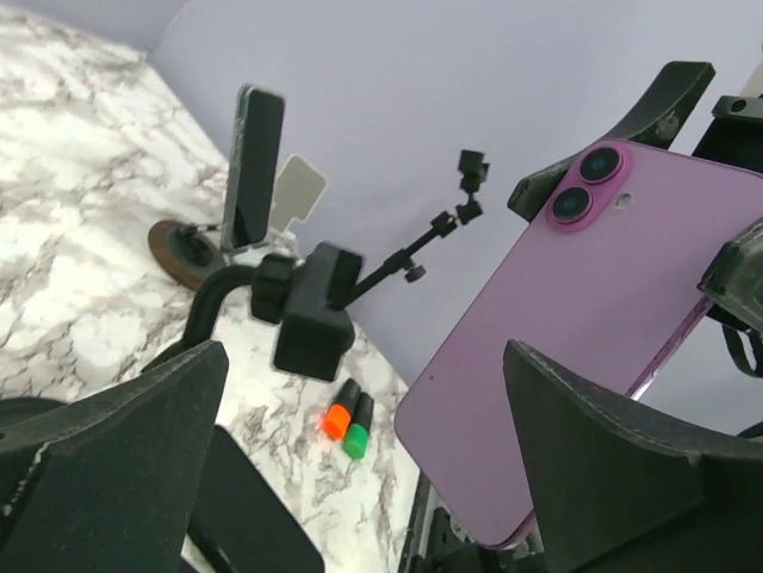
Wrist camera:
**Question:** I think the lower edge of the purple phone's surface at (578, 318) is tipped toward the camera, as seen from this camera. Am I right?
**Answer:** Yes

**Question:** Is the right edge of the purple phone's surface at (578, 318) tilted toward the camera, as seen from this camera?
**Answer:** Yes

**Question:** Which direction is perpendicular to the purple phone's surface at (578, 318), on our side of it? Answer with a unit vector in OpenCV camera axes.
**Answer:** [-0.67, -0.36, -0.65]

